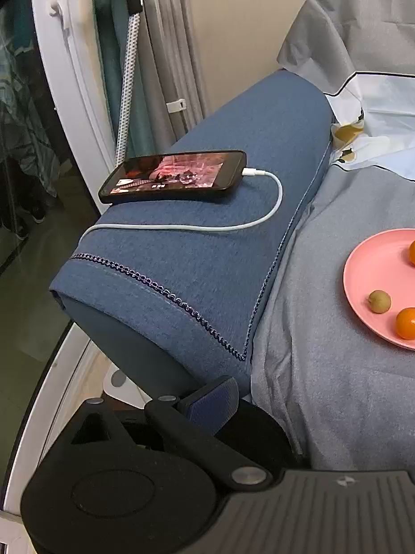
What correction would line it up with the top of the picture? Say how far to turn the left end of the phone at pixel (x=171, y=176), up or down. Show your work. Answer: Ends: left (x=98, y=186); right (x=246, y=172)
Result: Turn it up by 5°.
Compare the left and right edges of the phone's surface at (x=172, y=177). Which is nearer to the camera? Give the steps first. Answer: Normal (right, down, forward): (-0.22, -0.63, -0.74)
Result: Right.
